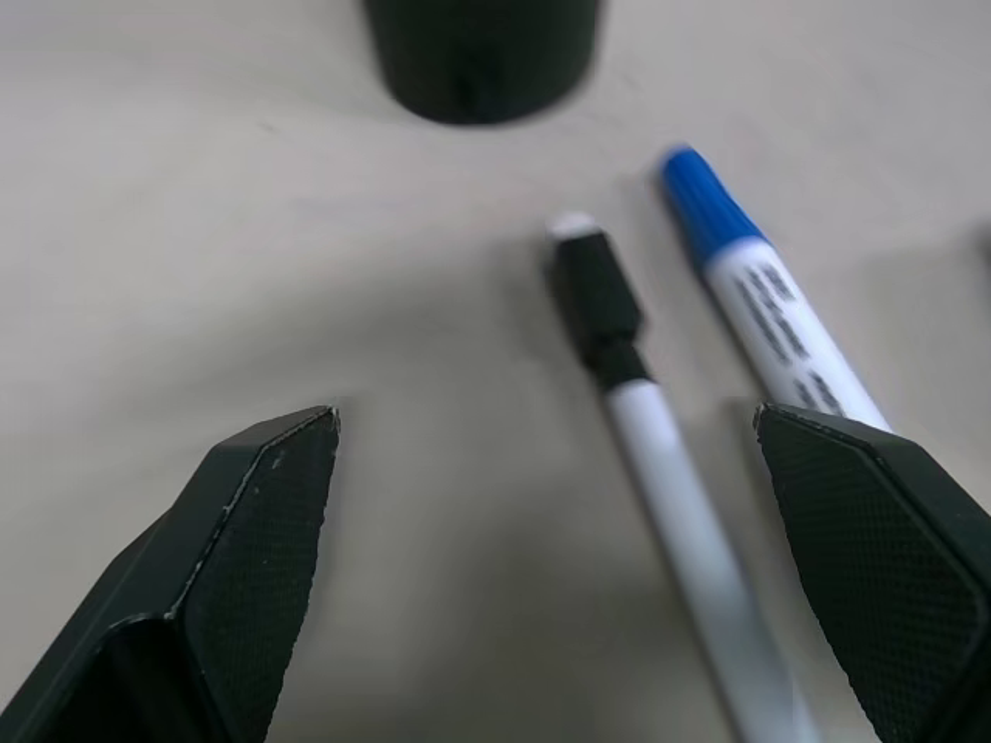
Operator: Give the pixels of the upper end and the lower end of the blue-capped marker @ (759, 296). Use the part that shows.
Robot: (670, 154) and (852, 446)
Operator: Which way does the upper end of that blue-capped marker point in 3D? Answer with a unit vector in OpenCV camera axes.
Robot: [-0.25, -0.82, 0.52]
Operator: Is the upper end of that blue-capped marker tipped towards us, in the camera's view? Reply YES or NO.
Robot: NO
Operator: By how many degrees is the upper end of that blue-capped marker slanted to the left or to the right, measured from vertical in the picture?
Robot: To the left by 32°
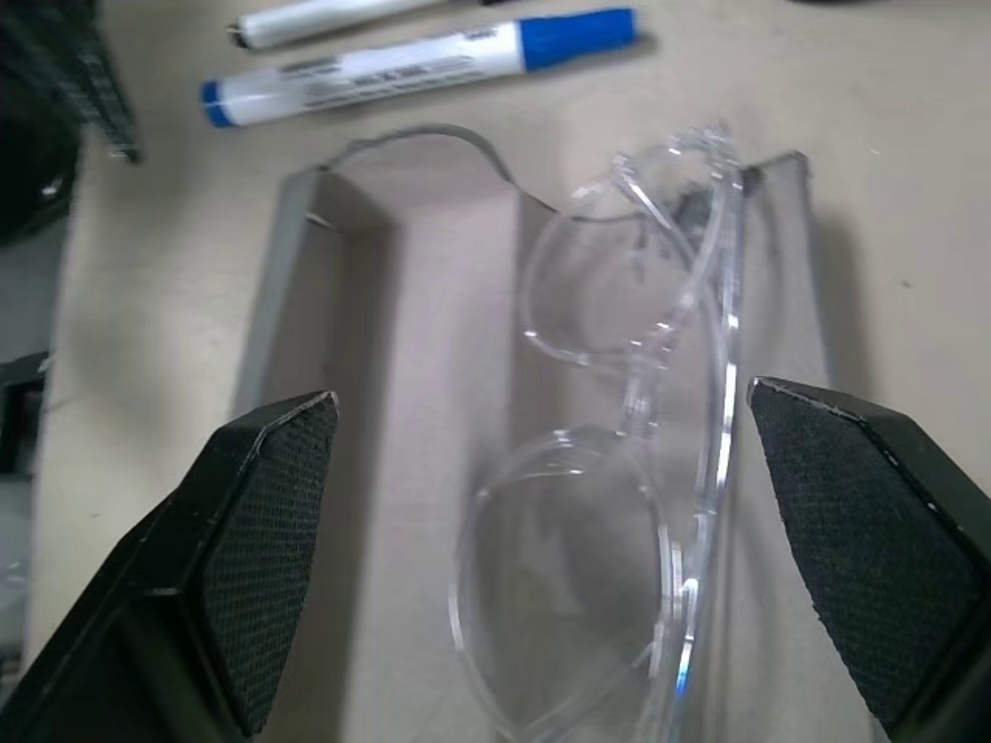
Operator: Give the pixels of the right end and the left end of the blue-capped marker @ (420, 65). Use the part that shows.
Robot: (635, 27) and (203, 106)
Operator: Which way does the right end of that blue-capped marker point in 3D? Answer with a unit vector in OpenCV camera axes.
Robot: [0.98, -0.09, -0.16]
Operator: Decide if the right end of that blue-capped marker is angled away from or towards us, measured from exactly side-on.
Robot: Towards us
